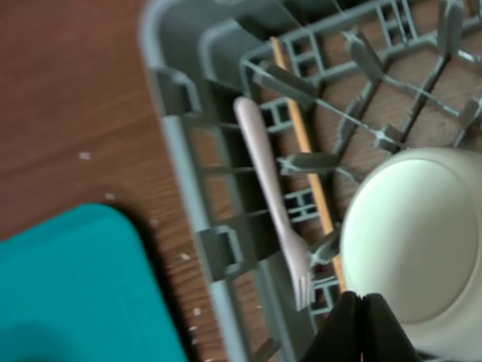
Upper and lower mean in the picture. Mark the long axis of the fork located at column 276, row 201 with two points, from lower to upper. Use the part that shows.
column 311, row 305 and column 242, row 96

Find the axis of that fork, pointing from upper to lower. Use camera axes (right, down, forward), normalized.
[0.29, 0.95, -0.14]

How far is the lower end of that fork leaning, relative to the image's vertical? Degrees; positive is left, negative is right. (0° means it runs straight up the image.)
-18

